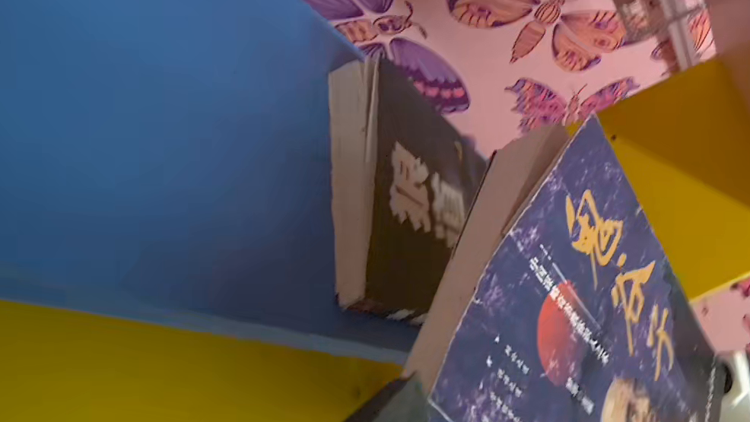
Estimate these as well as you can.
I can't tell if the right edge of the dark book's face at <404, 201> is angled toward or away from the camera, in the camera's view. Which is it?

away from the camera

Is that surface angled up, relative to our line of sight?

yes

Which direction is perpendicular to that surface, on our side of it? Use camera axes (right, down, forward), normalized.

[0.84, -0.22, -0.50]

